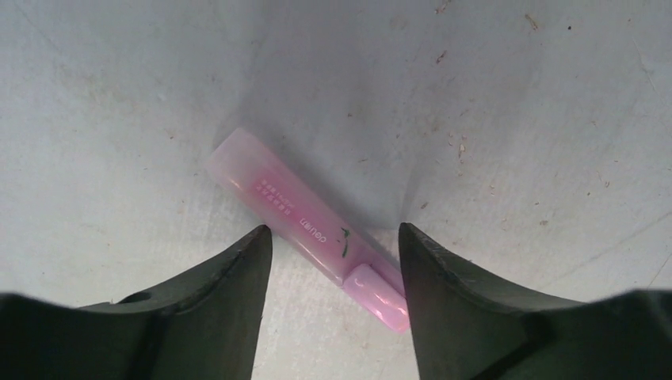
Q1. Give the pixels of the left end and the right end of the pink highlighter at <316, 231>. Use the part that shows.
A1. <221, 143> and <413, 321>

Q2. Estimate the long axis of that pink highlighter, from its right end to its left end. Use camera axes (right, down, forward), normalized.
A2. [-0.70, -0.69, -0.19]

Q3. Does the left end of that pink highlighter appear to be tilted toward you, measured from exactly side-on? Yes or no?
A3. yes

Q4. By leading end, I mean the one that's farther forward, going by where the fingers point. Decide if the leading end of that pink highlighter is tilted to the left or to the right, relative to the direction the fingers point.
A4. to the left

